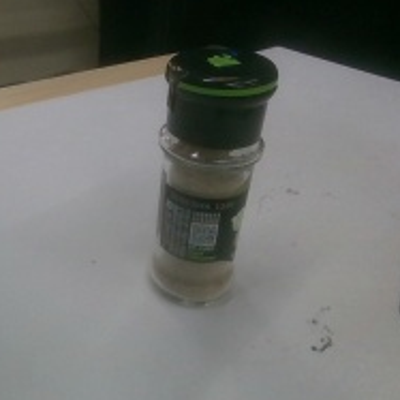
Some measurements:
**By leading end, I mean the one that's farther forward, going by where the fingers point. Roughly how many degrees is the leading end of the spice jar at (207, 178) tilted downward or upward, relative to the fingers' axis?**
73 degrees down

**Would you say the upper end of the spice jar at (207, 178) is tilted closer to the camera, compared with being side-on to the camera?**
yes

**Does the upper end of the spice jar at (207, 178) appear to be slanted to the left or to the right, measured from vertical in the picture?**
right

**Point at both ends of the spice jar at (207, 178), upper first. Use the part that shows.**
(226, 48) and (188, 304)

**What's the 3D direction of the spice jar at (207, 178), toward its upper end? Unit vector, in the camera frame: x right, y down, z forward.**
[0.12, -0.83, -0.54]

